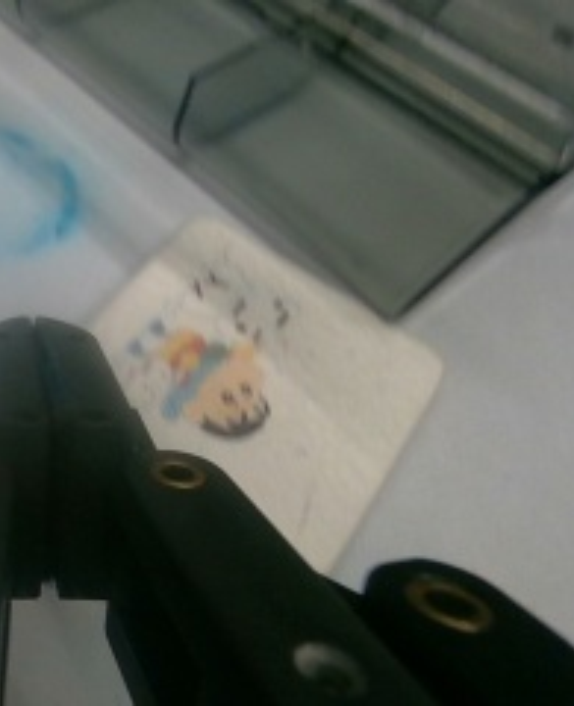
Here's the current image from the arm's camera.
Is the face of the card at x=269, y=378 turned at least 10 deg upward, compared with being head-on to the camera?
Yes.
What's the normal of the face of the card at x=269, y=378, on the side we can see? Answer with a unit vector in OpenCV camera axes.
x=0.39, y=-0.49, z=-0.78
